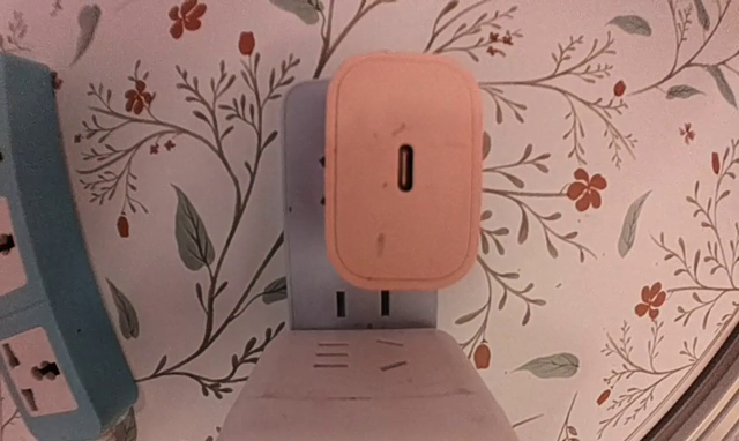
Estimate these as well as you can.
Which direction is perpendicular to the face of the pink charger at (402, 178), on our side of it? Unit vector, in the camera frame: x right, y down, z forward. (0.12, 0.07, -0.99)
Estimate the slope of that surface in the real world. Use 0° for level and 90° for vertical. 4°.
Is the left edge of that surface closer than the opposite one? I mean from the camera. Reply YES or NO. YES
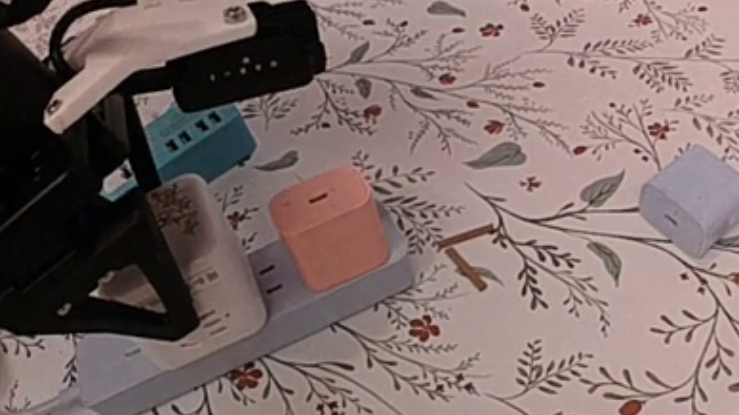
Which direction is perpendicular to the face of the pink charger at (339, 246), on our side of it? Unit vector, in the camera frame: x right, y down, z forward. (0.35, 0.57, -0.74)
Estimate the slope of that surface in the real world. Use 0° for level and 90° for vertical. 84°.
